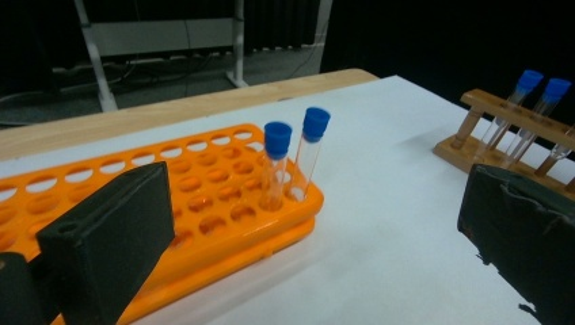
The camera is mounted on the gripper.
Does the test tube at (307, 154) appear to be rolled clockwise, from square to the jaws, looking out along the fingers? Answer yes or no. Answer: yes
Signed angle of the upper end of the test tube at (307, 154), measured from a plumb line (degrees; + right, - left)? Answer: 3
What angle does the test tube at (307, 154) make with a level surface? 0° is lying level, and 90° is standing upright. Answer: 87 deg
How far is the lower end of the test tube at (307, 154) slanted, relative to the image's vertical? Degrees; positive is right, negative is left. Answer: -15
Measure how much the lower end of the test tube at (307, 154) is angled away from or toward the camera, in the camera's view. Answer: 39 deg away from the camera
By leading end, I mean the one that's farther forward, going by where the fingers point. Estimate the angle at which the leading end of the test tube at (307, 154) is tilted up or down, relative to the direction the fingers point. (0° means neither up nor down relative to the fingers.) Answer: 67 deg down
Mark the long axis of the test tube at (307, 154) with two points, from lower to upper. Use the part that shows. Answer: (294, 200) and (319, 107)
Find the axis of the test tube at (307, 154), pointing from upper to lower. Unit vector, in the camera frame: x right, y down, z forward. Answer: [-0.16, 0.75, 0.64]
